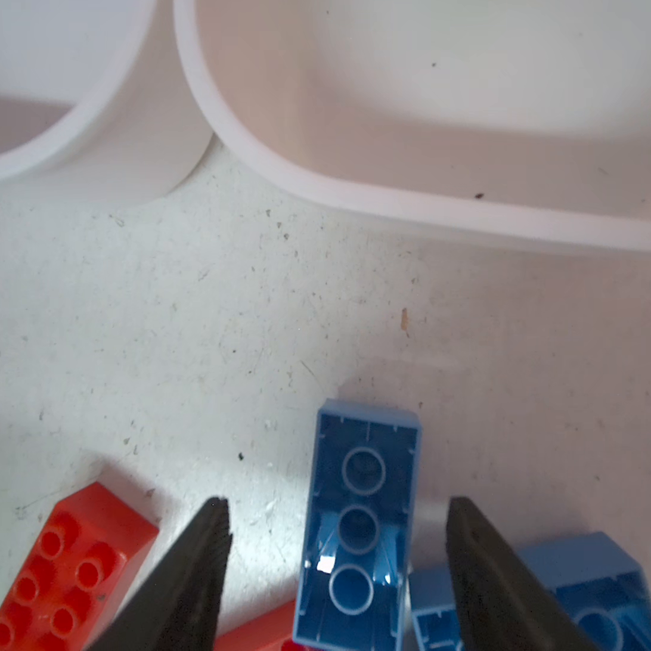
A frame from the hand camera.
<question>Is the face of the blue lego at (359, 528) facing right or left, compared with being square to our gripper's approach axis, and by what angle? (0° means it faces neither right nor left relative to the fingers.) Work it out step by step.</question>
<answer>Normal (right, down, forward): (-0.14, 0.06, -0.99)
Fingers: (0.01, -0.52, 0.85)
Result: 8° left.</answer>
